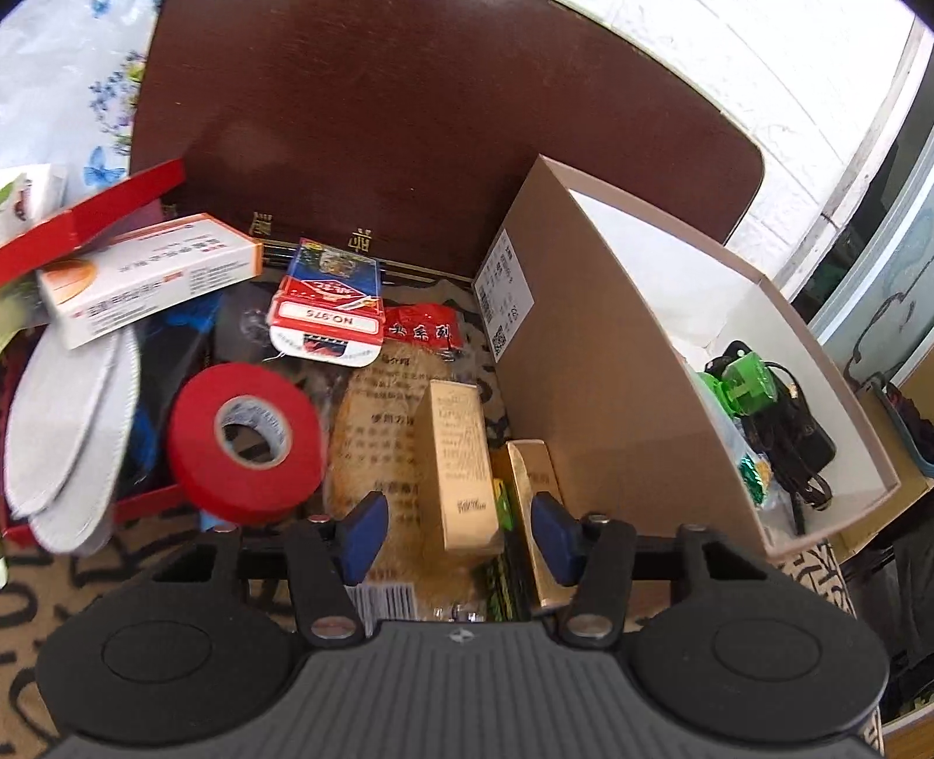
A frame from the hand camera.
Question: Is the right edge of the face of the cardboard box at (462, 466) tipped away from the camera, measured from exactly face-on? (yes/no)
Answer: Yes.

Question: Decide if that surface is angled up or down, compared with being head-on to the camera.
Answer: Up.

